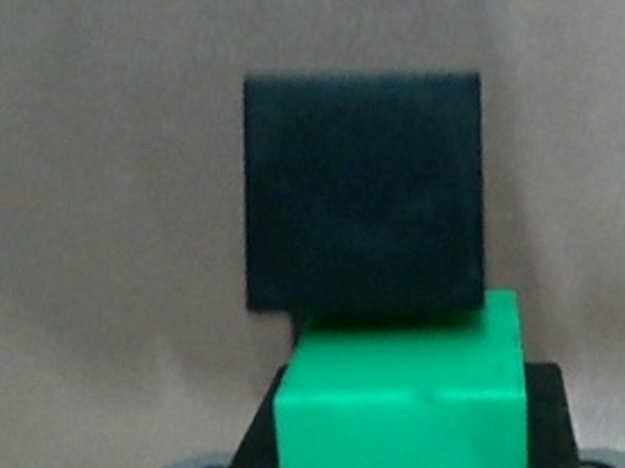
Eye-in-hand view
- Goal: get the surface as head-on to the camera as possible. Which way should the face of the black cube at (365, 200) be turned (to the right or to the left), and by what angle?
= turn it to the right by 7°
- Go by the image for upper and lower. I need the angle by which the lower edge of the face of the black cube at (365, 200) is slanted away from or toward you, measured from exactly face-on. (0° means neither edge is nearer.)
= away from me by 6°
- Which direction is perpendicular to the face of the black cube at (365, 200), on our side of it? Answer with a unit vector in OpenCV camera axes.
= (-0.19, 0.14, -0.97)
